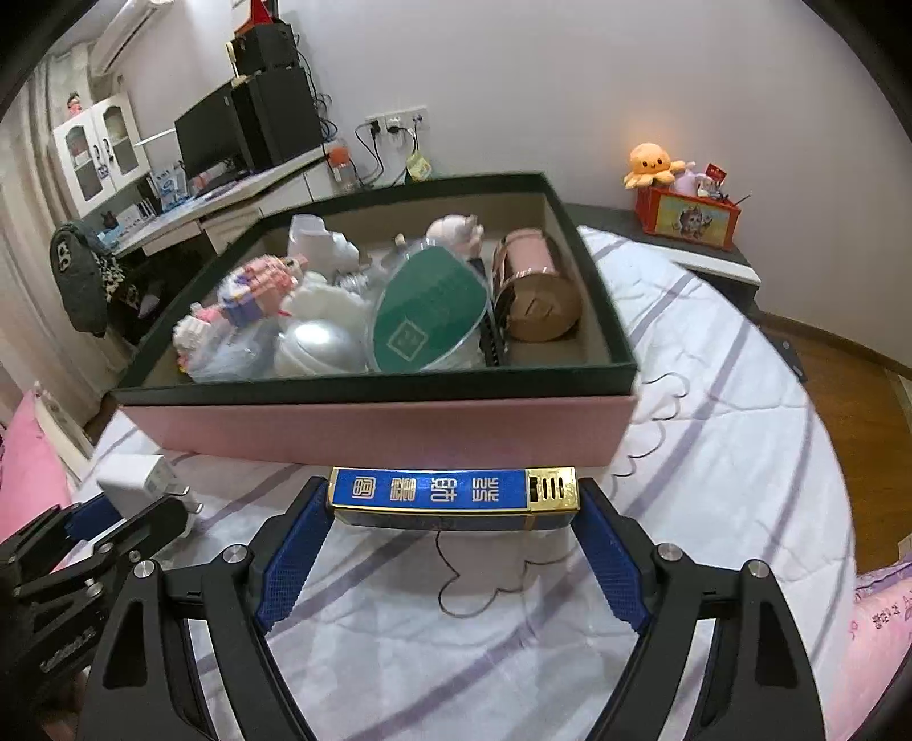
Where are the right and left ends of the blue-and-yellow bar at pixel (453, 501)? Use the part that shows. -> (578, 499) and (328, 493)
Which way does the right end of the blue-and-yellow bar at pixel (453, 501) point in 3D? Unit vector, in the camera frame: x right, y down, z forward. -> [1.00, -0.02, -0.10]
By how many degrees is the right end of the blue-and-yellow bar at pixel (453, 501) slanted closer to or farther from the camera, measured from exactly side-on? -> Closer to the camera by 7 deg
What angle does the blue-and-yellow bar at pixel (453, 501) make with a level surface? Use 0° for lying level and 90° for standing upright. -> 3 deg
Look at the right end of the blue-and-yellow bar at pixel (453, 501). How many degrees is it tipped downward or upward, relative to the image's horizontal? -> Downward by 1 deg
